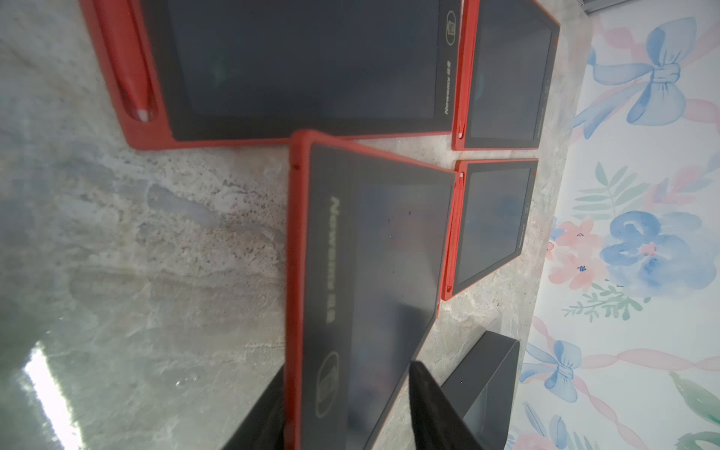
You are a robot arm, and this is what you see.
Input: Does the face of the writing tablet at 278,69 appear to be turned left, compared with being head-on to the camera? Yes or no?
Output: no
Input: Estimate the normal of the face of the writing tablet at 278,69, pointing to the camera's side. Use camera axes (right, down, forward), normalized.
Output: (0.64, 0.20, -0.74)
